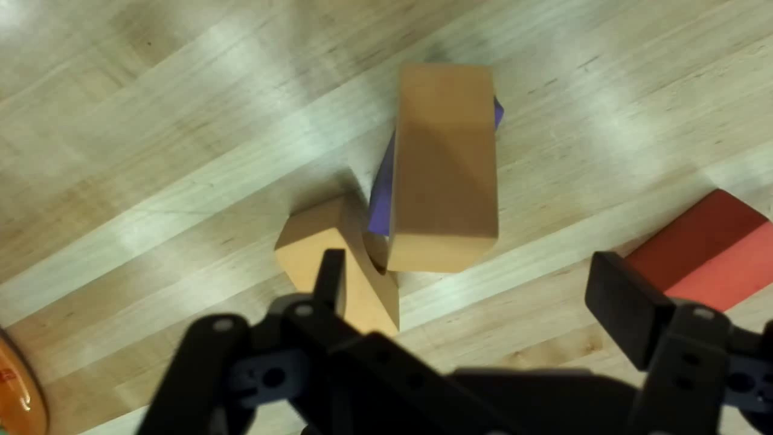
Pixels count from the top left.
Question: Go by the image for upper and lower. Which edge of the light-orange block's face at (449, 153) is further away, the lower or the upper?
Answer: The upper edge.

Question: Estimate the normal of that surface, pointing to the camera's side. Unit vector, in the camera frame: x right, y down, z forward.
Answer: x=0.03, y=-0.29, z=-0.96

